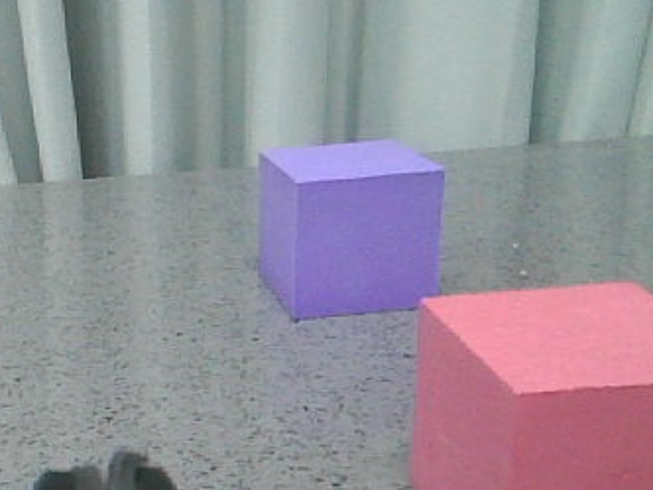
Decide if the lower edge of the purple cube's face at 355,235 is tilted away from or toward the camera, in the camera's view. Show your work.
Normal (right, down, forward): [0.30, 0.31, -0.90]
Result: away

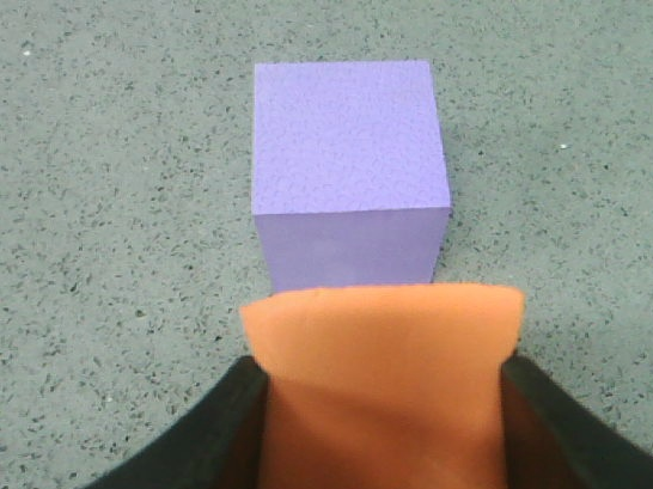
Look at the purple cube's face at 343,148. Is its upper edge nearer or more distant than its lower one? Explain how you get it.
Normal (right, down, forward): [-0.06, -0.49, -0.87]
Result: more distant

